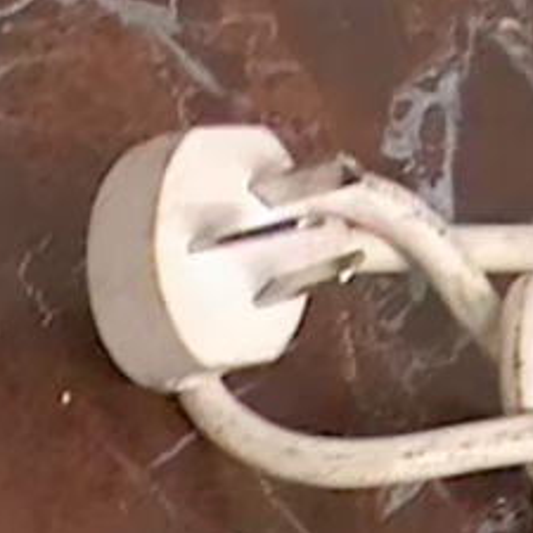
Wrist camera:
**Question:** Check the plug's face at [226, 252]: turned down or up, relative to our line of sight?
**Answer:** up

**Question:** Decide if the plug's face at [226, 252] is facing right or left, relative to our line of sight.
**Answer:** right

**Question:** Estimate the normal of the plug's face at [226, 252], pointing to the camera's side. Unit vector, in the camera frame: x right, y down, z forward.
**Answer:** (0.68, -0.27, -0.68)

